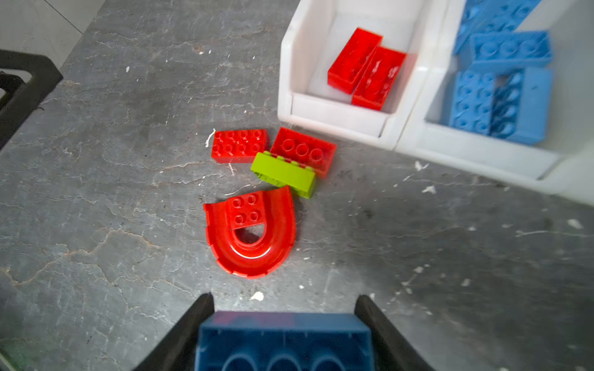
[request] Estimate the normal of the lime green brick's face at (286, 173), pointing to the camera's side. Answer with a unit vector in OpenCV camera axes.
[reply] (-0.14, -0.26, -0.96)
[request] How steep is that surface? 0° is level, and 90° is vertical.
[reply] 0°
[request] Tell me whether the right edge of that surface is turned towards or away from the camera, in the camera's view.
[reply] towards
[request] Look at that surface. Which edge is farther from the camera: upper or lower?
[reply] upper
